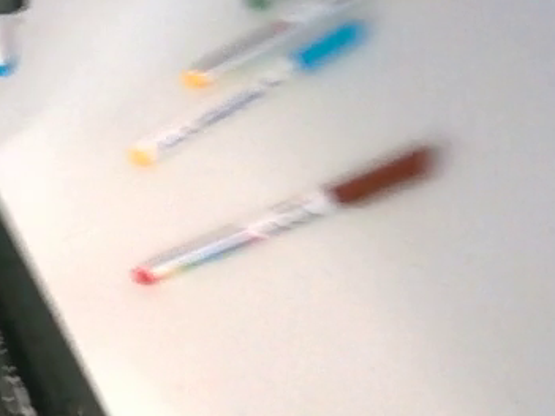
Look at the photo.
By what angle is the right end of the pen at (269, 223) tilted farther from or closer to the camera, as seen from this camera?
7 deg closer to the camera
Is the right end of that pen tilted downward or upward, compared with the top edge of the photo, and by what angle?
21 deg upward
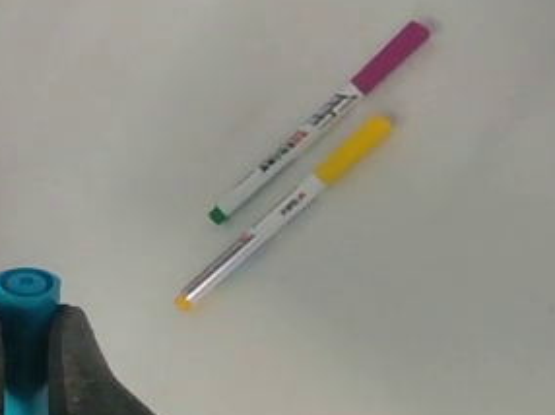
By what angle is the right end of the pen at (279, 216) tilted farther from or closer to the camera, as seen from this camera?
7 deg closer to the camera
